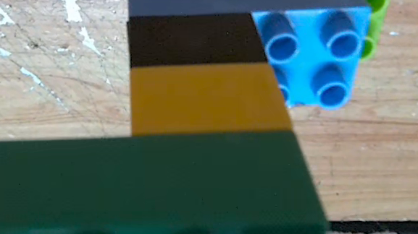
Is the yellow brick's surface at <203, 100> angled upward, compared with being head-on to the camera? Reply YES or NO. YES
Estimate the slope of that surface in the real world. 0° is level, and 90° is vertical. 88 degrees.
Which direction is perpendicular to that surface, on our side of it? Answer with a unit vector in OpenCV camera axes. (0.05, -0.70, -0.71)
